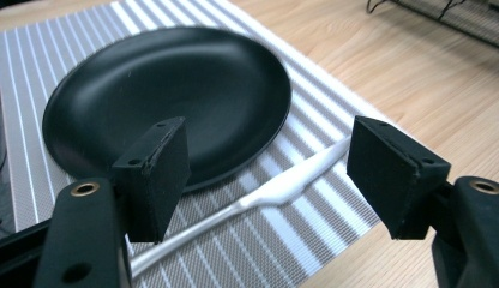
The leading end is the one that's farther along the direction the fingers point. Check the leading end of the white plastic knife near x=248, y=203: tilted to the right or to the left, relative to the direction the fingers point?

Right.

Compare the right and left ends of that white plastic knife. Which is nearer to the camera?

Left.

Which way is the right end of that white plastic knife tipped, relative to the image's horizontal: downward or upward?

Up.

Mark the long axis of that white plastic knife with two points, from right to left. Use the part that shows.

x=355, y=146 and x=128, y=267

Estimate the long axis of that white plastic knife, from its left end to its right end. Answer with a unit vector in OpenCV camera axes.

x=0.88, y=-0.41, z=0.26

